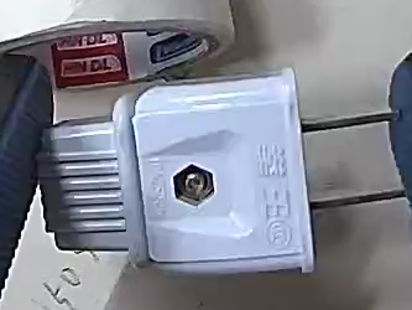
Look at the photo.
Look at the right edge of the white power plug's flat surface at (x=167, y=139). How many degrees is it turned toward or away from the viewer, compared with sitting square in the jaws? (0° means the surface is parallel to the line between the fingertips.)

Toward by 7°.

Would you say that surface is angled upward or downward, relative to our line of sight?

Down.

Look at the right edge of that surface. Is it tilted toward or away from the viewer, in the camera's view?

Toward.

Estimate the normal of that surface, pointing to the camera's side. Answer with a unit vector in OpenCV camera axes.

x=-0.13, y=0.20, z=-0.97

